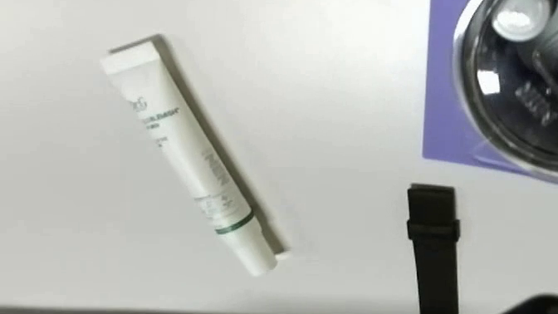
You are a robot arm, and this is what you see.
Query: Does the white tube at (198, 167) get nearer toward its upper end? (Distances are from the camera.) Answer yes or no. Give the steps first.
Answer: Ends: upper (122, 50); lower (265, 272)
Axis, lower to upper (right, down, forward): [-0.44, -0.86, -0.25]
Result: yes
